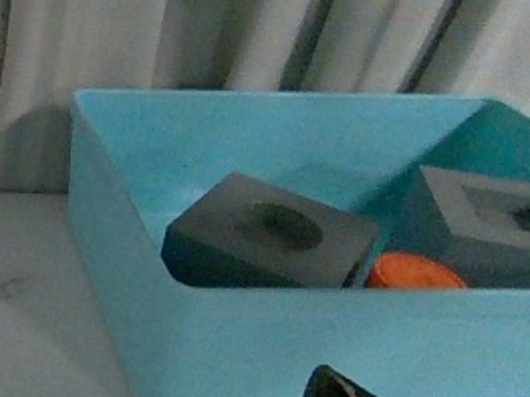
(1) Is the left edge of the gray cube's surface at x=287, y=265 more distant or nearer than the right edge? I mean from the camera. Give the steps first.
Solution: Normal (right, down, forward): x=0.25, y=-0.83, z=-0.50
Result: Nearer
